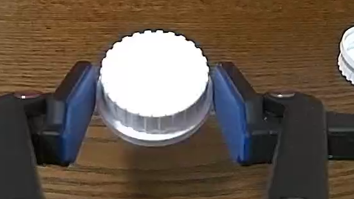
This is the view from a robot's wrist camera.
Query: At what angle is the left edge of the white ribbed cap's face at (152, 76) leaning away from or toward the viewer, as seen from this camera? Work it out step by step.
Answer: Normal (right, down, forward): [0.03, -0.64, -0.77]
Result: 0 deg
